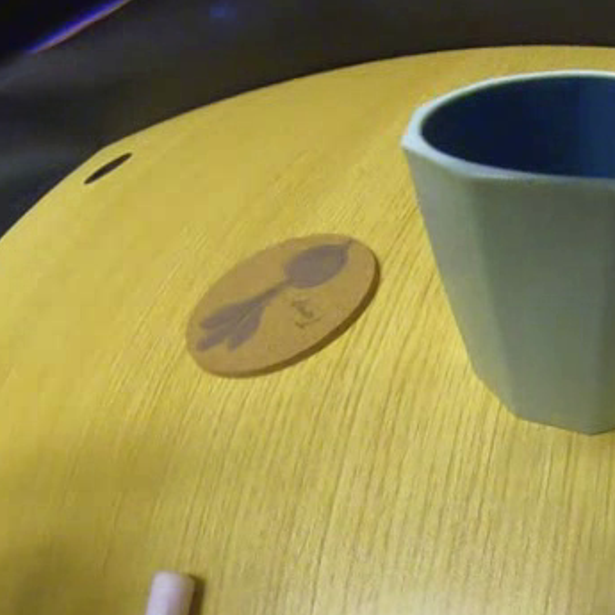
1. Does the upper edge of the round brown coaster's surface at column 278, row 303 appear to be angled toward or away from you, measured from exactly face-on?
away from me
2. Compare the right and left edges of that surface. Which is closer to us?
the right edge
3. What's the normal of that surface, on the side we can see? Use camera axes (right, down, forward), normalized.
(-0.42, -0.64, -0.64)
